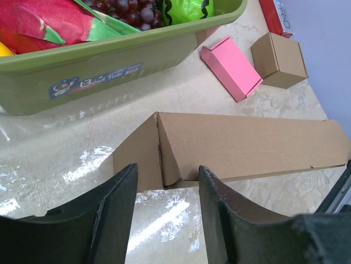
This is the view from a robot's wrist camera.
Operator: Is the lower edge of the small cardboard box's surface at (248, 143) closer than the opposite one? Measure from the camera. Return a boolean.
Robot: true
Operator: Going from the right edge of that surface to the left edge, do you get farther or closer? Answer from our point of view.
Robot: closer
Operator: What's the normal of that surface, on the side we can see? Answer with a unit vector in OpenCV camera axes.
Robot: [0.41, -0.43, -0.80]
